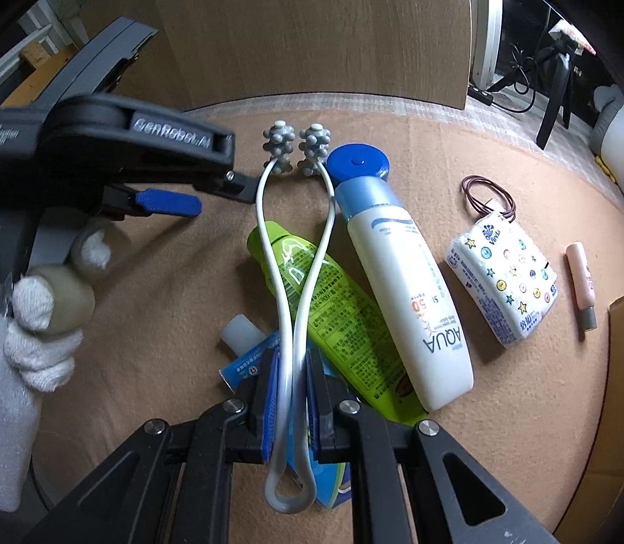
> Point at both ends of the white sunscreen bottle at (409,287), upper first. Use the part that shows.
(352,176) and (449,404)
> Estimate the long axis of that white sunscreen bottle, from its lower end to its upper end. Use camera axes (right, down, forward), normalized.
[-0.30, -0.87, 0.40]
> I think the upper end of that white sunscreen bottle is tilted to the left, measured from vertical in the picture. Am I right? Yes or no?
yes
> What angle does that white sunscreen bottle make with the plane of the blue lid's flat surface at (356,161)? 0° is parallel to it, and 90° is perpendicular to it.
0°
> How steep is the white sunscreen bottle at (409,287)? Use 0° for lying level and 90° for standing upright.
2°
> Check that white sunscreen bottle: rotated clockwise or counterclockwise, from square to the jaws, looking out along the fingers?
CCW
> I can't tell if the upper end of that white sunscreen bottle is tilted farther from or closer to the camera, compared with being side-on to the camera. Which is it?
farther
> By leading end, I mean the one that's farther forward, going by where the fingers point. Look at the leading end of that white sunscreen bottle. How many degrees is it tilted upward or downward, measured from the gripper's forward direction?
up by 53°
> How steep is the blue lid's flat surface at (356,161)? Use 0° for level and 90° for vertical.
3°
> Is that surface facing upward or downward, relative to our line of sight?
up
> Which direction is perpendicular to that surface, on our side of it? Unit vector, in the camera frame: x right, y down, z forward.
[-0.13, -0.37, -0.92]
